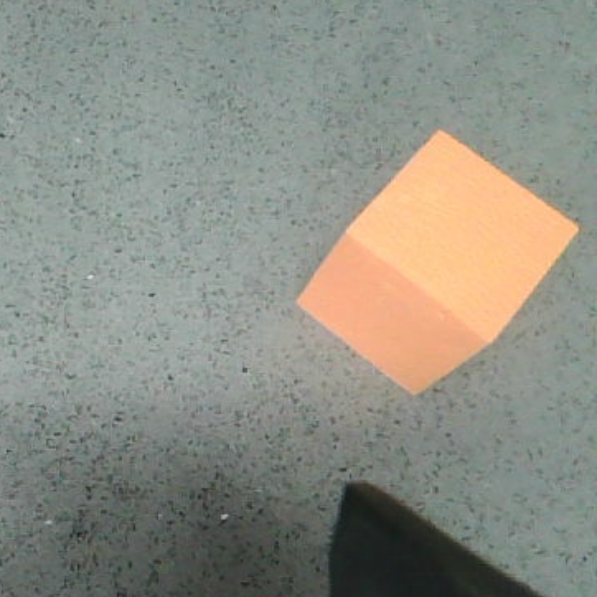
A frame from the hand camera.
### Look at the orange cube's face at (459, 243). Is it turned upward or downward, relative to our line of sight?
Upward

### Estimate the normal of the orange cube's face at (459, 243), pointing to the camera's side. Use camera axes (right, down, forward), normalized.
x=0.28, y=-0.40, z=-0.87

